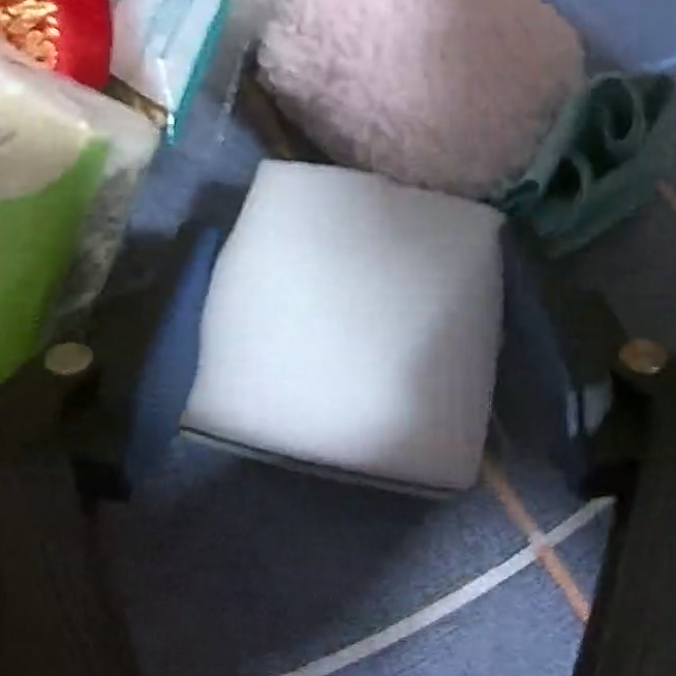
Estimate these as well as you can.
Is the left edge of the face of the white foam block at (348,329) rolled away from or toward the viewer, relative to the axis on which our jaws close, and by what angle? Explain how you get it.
Normal (right, down, forward): (0.04, -0.26, -0.96)
Line between the fingertips: (1.00, 0.01, -0.01)
Result: 3° toward the viewer
